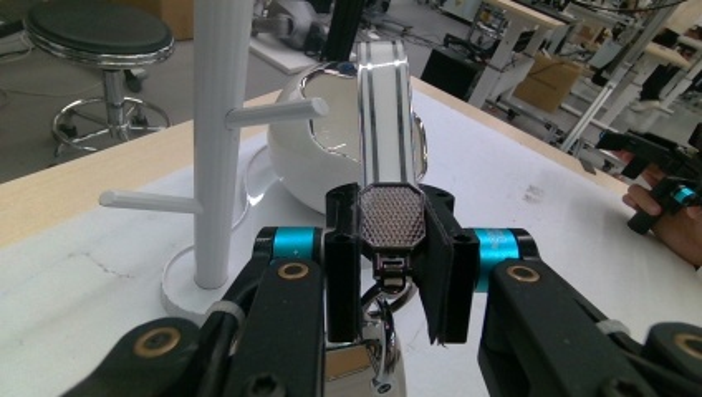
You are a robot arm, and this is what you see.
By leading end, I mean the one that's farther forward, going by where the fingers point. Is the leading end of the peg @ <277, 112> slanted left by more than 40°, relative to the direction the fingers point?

Yes

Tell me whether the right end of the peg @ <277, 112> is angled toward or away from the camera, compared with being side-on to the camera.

Toward

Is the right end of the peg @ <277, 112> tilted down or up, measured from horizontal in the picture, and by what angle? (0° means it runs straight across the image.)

8° up

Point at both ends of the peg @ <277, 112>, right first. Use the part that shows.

<327, 106> and <225, 120>

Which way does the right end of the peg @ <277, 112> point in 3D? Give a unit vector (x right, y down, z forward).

x=0.76, y=0.07, z=-0.64

